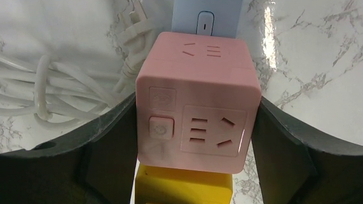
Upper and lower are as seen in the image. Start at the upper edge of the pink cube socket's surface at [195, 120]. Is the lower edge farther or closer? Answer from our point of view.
farther
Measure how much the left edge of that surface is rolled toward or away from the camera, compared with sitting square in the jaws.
3° away from the camera
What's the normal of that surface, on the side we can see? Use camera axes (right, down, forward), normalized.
x=-0.11, y=0.51, z=-0.85
